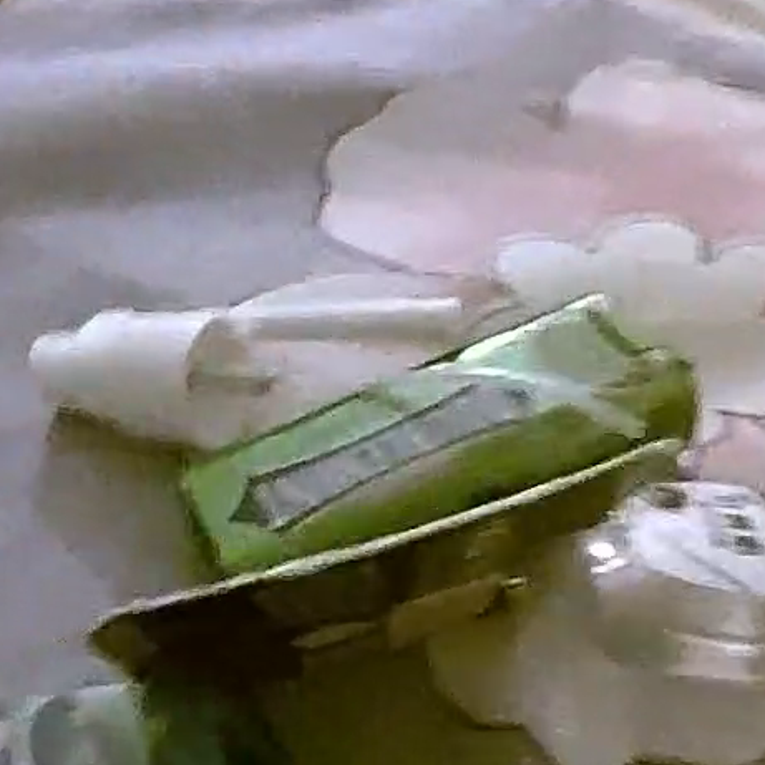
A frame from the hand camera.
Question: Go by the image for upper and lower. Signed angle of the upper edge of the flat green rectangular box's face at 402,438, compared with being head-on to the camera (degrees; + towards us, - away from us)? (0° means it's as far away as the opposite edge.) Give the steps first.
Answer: Normal (right, down, forward): x=-0.06, y=-0.72, z=-0.69
Result: -43

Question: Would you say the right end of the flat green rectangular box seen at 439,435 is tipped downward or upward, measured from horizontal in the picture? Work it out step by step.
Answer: Ends: right 682,342; left 194,530
Result: up

